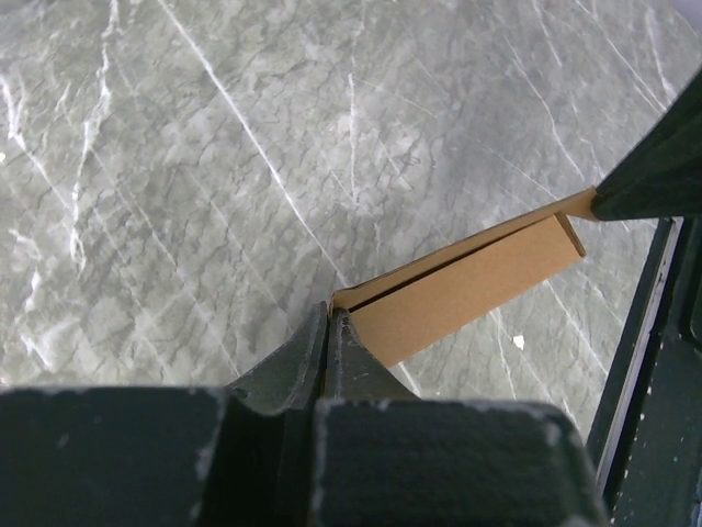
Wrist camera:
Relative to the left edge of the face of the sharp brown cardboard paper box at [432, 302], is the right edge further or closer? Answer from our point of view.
Further.

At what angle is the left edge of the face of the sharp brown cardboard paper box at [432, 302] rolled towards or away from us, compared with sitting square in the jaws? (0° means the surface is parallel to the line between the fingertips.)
21 degrees towards.

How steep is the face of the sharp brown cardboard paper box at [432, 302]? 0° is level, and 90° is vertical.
4 degrees.

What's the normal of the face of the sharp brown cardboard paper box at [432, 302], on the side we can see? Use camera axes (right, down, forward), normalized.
(0.36, -0.20, -0.91)

